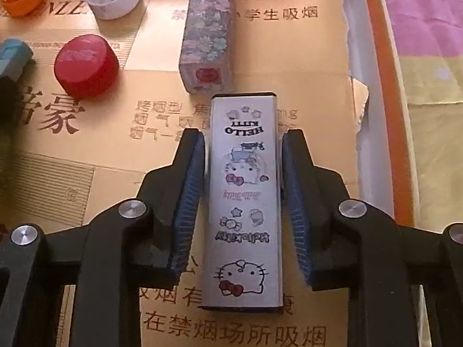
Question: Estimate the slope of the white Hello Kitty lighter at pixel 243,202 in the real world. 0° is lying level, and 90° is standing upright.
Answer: 0 deg.

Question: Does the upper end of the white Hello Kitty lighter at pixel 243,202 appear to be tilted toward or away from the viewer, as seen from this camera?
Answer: Away from the viewer.

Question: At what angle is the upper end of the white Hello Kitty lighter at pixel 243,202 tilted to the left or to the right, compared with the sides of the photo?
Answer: To the left by 1 deg.

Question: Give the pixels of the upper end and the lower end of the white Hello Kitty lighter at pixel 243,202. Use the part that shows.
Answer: 242,92 and 245,311

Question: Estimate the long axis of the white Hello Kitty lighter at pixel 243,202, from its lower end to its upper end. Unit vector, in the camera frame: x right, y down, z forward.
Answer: [0.00, -0.94, 0.34]

